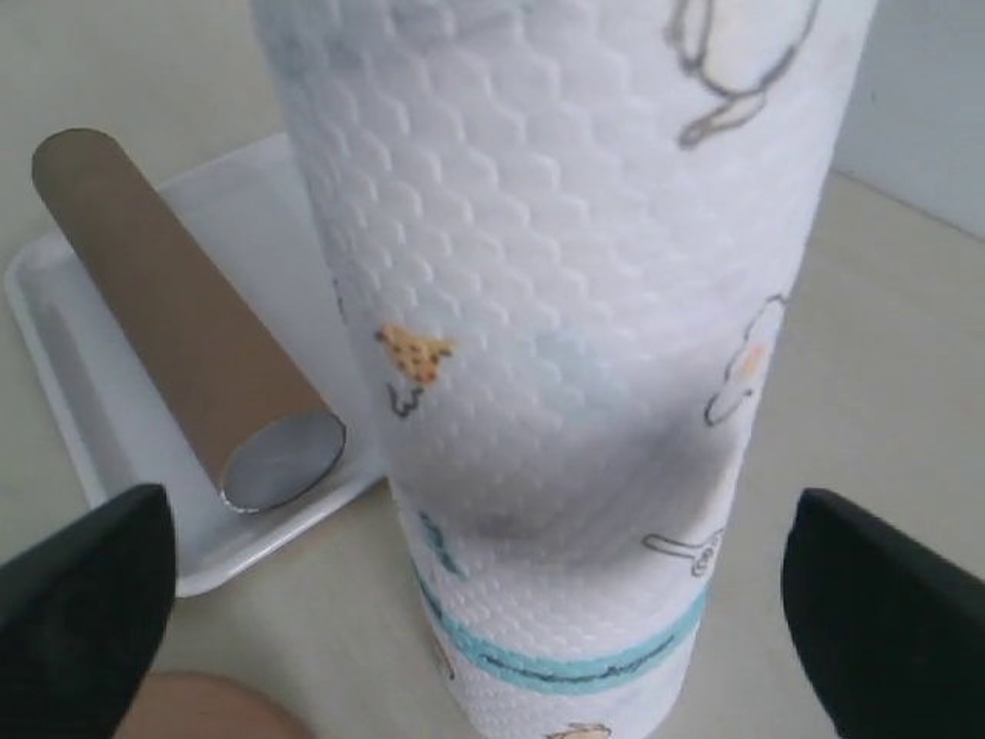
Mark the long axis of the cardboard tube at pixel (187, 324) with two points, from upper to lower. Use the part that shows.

(65, 130) and (296, 497)

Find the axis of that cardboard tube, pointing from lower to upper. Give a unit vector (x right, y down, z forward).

[-0.58, -0.60, 0.55]

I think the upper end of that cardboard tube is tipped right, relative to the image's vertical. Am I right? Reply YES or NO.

NO

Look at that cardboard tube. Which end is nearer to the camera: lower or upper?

The lower end.

